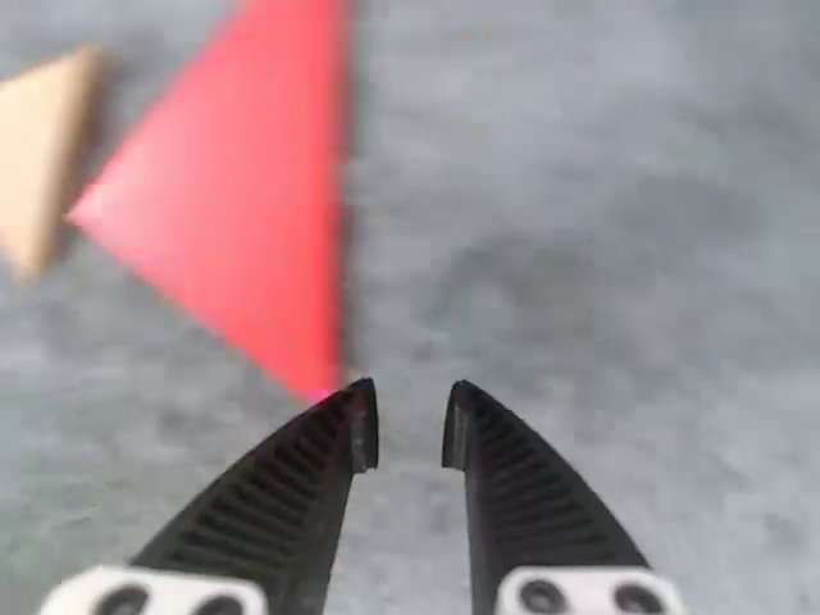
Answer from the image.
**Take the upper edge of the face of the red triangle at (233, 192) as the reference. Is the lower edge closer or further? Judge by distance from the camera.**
further

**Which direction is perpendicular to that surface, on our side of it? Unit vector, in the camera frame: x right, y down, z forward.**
(0.00, 0.40, -0.92)

